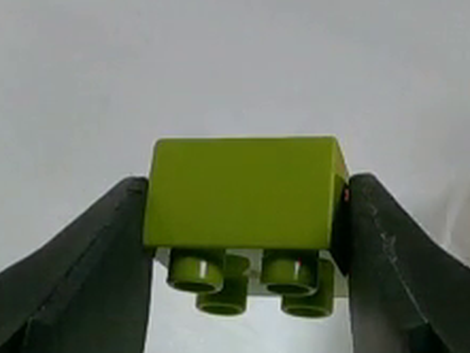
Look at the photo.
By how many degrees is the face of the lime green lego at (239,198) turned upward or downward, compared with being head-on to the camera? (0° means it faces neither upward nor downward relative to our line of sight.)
21 degrees up.
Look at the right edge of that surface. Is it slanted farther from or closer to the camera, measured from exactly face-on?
Closer.
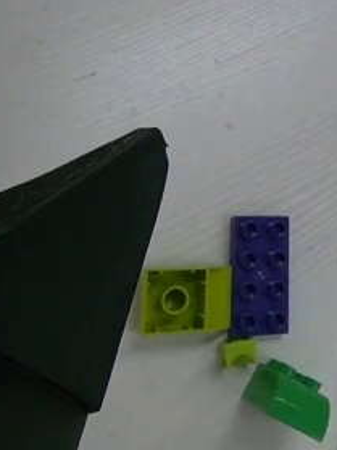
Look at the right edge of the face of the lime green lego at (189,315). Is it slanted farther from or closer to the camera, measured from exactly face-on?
Farther.
